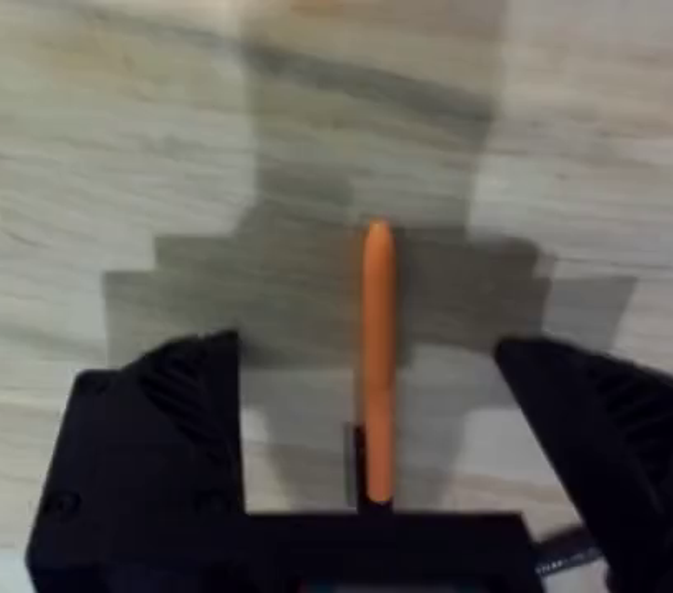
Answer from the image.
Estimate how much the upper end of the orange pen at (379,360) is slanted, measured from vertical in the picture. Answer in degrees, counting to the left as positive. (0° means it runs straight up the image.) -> 0
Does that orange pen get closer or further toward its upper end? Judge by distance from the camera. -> closer
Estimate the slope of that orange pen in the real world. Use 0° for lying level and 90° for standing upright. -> 2 deg
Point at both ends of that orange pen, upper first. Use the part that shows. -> (378,221) and (379,505)
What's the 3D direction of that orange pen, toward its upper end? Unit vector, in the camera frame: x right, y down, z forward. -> (-0.03, -0.90, -0.44)
